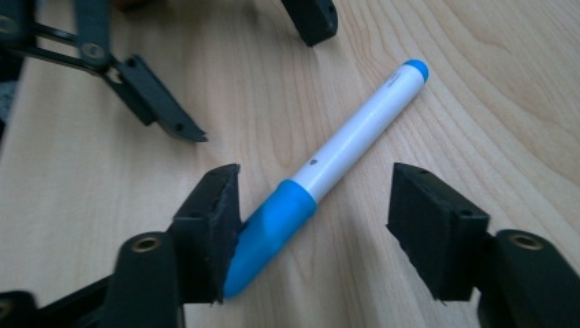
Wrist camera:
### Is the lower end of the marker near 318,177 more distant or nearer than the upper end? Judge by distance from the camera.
Nearer

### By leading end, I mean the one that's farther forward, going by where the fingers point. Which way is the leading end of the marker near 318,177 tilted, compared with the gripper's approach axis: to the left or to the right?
To the right

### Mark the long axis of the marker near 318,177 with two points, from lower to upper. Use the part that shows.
217,288 and 423,63

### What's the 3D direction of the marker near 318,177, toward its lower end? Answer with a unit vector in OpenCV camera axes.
(-0.66, 0.67, -0.34)

